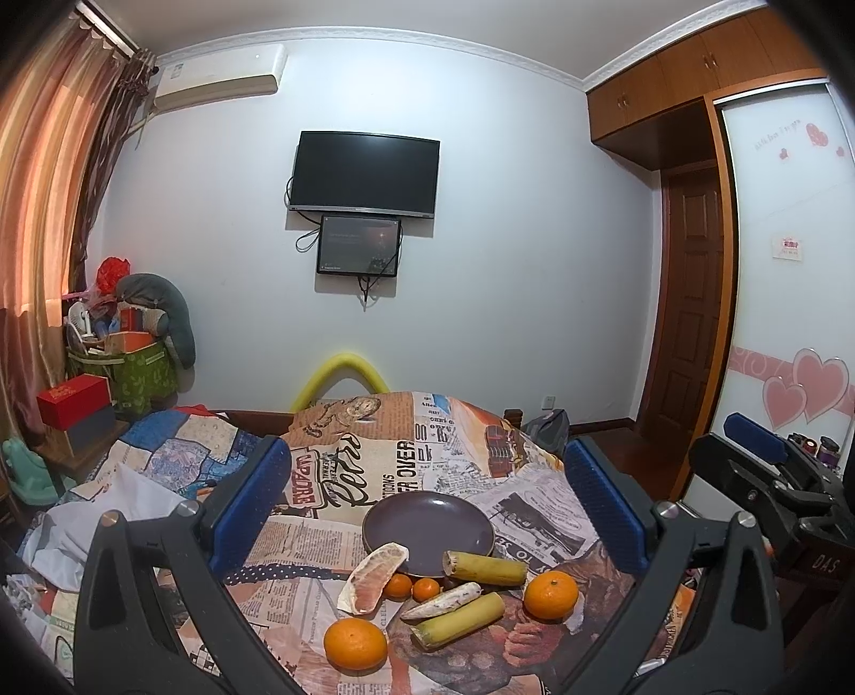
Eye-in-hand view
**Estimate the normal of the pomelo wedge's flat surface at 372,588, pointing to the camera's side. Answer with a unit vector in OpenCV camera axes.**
[-0.16, -0.92, -0.36]

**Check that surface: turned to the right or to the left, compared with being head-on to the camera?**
to the left

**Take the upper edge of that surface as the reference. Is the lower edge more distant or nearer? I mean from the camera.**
nearer

